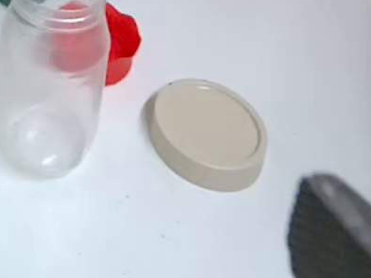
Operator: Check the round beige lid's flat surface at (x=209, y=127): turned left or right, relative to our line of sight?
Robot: Right.
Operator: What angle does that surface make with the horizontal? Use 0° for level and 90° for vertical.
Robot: 0 deg.
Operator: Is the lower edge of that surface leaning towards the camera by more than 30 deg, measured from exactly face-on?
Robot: Yes.
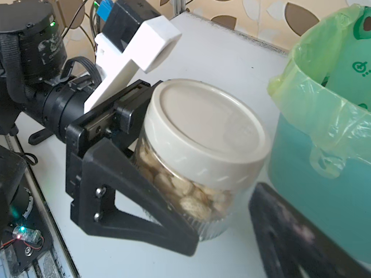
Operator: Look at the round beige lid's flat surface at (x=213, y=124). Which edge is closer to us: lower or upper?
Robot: Lower.
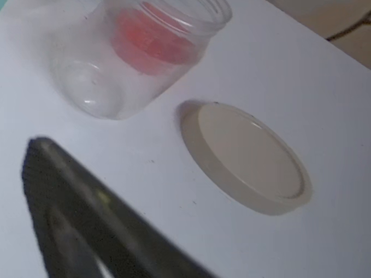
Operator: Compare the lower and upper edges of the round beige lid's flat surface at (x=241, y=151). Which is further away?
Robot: Upper.
